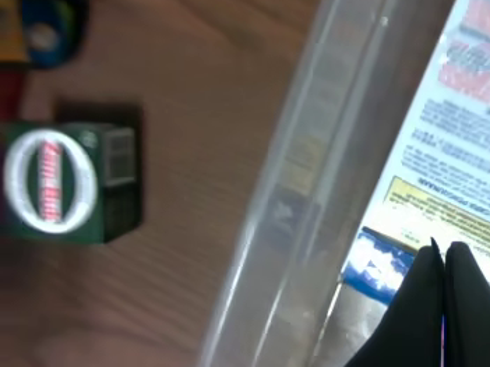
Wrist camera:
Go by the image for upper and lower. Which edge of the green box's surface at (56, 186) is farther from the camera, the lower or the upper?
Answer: lower
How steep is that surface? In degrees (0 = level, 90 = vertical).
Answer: 1°
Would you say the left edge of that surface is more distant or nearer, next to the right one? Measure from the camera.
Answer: more distant
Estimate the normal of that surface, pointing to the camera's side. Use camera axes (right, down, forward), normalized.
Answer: x=-0.54, y=0.18, z=-0.82
